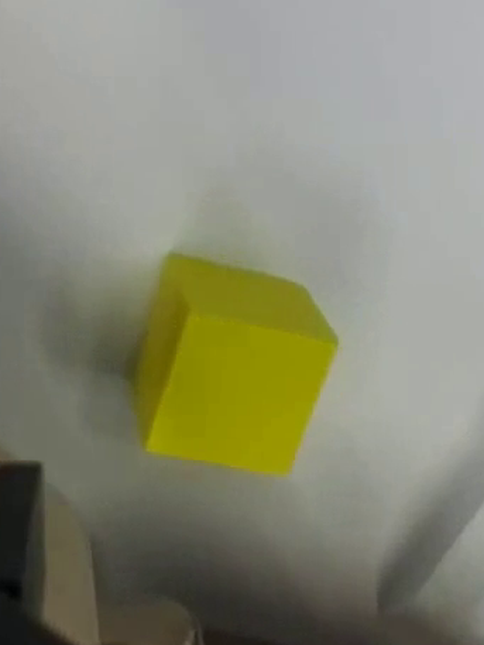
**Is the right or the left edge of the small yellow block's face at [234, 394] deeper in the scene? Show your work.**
Normal (right, down, forward): (0.17, 0.40, -0.90)
Result: the right edge

